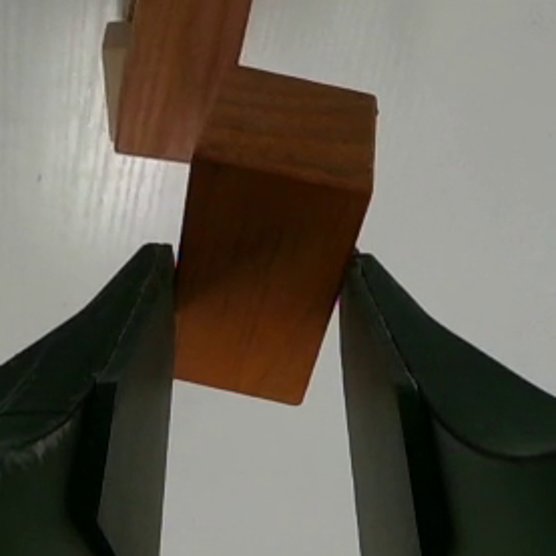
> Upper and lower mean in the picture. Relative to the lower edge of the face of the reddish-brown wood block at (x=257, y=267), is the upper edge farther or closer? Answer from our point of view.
closer
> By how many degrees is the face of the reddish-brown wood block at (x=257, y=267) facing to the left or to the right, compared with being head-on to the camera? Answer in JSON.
{"direction": "left", "degrees": 10}
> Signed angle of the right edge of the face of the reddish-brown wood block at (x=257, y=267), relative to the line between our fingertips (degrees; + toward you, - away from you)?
7
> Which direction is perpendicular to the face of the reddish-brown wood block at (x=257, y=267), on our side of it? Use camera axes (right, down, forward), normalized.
x=-0.10, y=0.70, z=-0.71
